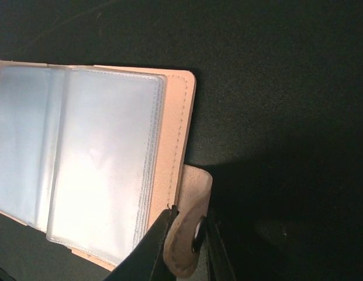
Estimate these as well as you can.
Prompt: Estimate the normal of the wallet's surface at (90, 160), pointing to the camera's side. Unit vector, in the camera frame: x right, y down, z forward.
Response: (-0.43, 0.00, -0.90)

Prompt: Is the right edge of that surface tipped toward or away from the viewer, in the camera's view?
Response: toward the viewer

